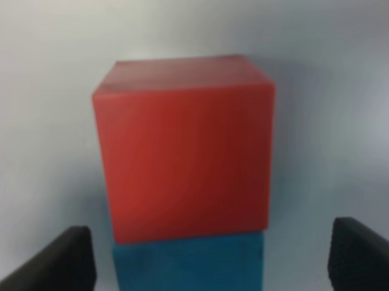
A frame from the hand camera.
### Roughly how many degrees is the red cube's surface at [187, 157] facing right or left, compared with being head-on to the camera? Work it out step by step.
Normal (right, down, forward): [0.11, 0.36, -0.93]
Result: 6° right

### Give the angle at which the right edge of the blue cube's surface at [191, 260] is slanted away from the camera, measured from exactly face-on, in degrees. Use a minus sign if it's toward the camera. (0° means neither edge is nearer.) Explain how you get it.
Normal (right, down, forward): [0.09, 0.36, -0.93]
Result: 6

